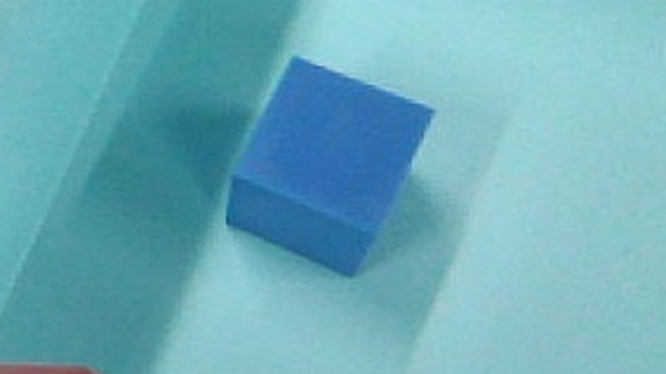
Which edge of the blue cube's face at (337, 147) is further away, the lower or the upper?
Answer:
Upper
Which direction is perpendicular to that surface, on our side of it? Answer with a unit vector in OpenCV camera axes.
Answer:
[0.10, -0.39, -0.91]
